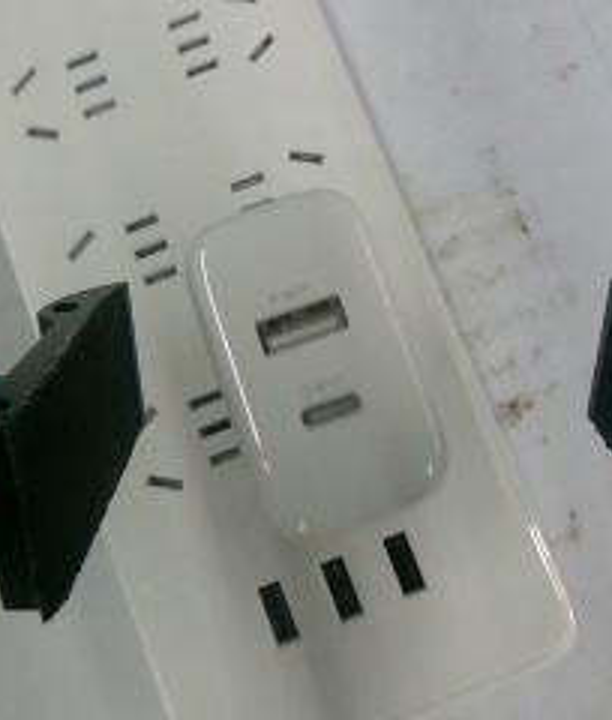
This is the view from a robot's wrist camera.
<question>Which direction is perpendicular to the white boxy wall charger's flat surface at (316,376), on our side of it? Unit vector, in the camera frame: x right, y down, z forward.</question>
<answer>(-0.06, -0.11, -0.99)</answer>
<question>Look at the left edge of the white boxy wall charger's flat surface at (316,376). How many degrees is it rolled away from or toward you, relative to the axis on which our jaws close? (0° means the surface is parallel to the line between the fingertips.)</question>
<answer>Away by 3°</answer>
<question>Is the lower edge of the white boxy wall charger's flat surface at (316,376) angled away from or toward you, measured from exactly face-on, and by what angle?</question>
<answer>Toward by 5°</answer>
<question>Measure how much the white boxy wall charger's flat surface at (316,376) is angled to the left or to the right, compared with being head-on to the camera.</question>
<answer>Left by 3°</answer>
